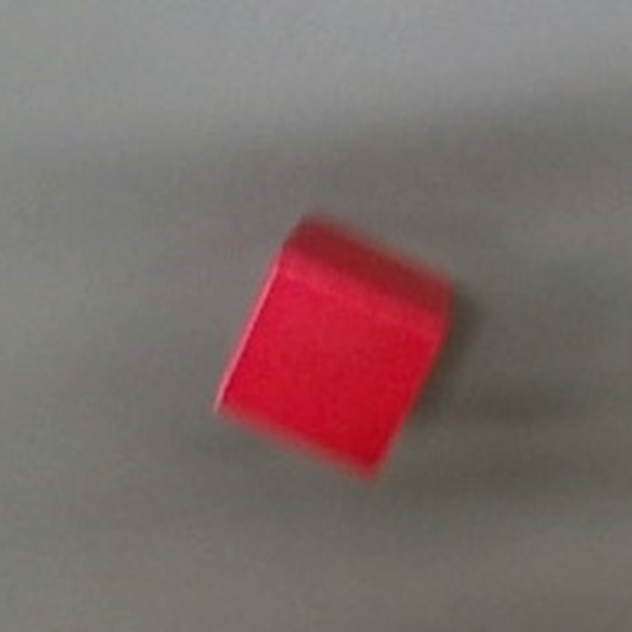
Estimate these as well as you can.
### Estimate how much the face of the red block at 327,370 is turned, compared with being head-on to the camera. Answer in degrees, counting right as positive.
-5

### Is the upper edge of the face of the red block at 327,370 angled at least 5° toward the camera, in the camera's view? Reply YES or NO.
YES

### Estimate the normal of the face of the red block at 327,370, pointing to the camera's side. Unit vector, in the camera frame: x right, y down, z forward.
[-0.10, 0.28, -0.95]

